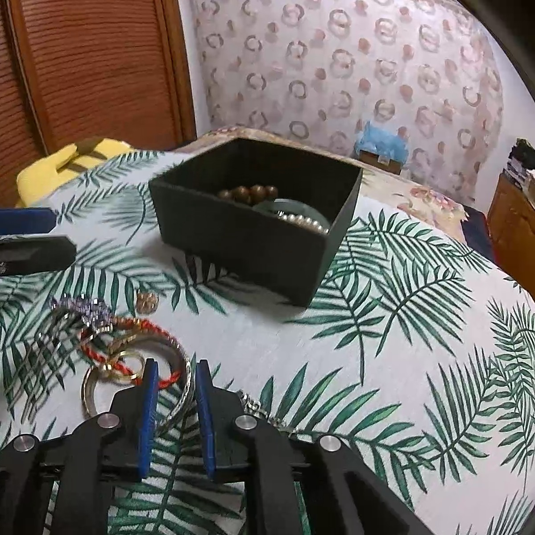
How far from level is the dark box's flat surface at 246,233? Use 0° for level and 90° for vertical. 89 deg
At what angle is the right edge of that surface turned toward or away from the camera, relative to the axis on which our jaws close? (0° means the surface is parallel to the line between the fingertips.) 40 deg toward
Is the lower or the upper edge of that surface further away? lower
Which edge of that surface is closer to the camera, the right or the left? right
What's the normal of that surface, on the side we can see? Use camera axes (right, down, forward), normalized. x=-0.47, y=0.58, z=-0.67
